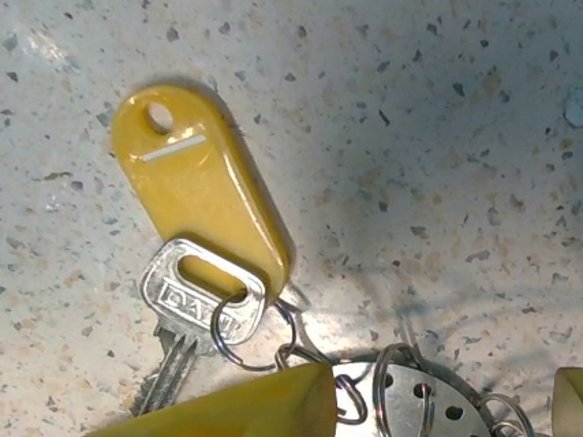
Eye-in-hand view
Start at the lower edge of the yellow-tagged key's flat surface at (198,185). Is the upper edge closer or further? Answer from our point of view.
Closer
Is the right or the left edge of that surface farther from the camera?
Left
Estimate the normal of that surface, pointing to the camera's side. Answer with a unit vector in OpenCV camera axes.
x=-0.21, y=0.36, z=-0.91
